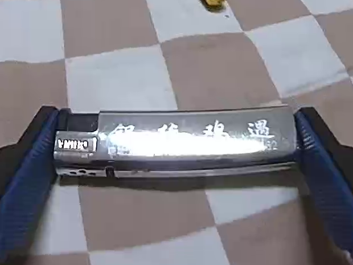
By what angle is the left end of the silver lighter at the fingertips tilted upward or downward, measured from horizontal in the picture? 3 deg down
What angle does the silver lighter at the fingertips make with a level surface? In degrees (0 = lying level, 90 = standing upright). 3 deg
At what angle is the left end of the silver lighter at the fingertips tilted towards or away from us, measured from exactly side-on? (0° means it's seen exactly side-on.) 5 deg towards
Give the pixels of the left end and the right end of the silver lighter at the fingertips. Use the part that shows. (54, 145) and (296, 135)
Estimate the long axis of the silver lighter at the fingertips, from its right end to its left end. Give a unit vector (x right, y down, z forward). (-1.00, 0.04, -0.09)
